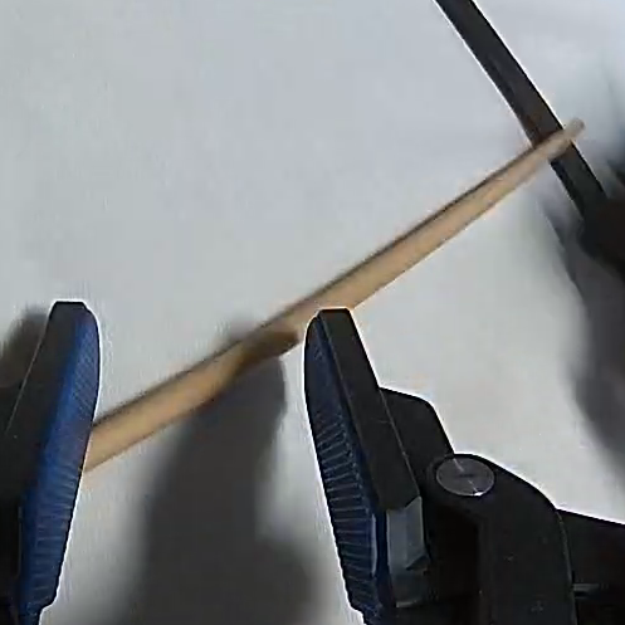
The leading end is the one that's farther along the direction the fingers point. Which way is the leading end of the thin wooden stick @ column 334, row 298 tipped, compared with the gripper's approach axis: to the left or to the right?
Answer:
To the right.
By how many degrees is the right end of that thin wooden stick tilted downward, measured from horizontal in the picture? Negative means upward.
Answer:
-33
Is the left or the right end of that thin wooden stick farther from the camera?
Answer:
The right end.
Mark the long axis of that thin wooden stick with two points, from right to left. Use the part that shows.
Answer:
column 582, row 122 and column 74, row 454
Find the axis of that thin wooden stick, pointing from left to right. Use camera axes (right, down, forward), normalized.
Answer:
[0.69, -0.44, 0.57]
